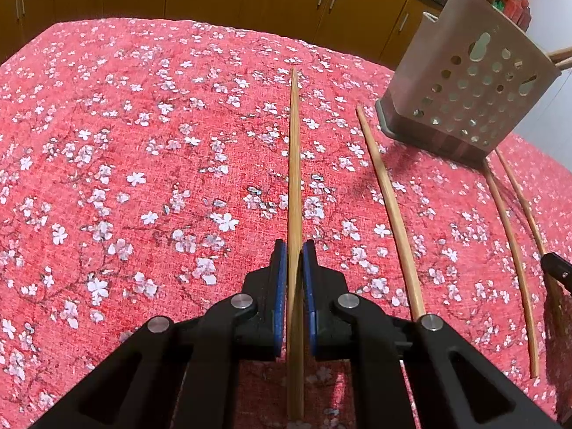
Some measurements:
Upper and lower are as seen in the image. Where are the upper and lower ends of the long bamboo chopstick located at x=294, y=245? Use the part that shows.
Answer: x=293, y=67 and x=295, y=420
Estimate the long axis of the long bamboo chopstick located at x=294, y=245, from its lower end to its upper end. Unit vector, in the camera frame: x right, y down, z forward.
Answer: [0.01, -0.84, 0.54]
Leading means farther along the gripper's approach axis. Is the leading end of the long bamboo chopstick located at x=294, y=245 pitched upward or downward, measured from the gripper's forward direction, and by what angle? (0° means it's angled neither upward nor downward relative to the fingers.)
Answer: 35° up
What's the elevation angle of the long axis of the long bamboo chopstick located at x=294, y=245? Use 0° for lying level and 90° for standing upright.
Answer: 1°
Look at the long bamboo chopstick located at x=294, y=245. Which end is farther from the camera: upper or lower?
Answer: Upper
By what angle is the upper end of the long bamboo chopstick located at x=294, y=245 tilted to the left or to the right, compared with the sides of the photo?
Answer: 0°
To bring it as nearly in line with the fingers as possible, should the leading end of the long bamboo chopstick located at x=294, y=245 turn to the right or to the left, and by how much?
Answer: 0°
